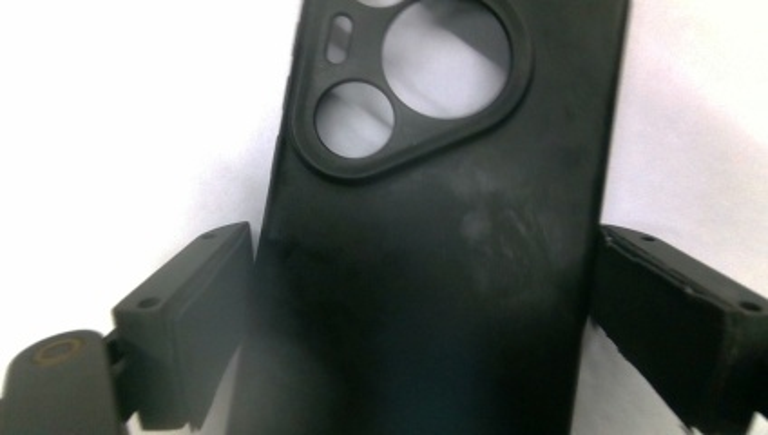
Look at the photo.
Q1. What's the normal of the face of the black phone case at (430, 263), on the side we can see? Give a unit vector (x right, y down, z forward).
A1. [-0.01, -0.01, -1.00]

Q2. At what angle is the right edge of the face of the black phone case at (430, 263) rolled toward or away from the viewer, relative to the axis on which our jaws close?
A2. Toward by 1 deg

